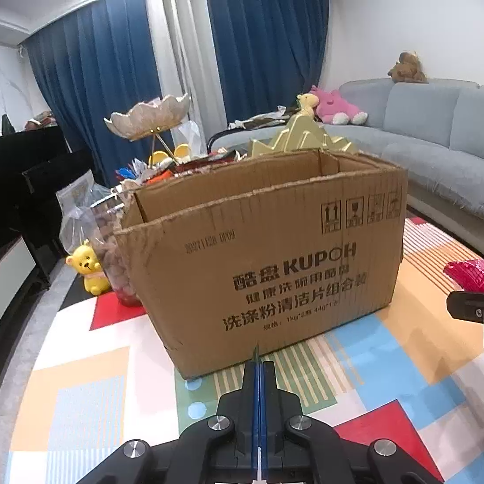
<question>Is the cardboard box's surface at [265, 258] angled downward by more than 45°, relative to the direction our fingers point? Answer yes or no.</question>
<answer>no</answer>
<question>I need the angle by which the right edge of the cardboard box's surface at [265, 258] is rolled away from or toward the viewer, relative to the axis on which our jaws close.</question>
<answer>18° away</answer>
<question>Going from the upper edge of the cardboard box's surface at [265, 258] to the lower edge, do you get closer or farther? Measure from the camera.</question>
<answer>farther</answer>
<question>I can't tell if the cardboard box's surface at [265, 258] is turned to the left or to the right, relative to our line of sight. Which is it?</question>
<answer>right</answer>
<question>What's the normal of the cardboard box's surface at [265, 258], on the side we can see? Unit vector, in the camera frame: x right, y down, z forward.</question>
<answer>(0.27, 0.39, -0.88)</answer>
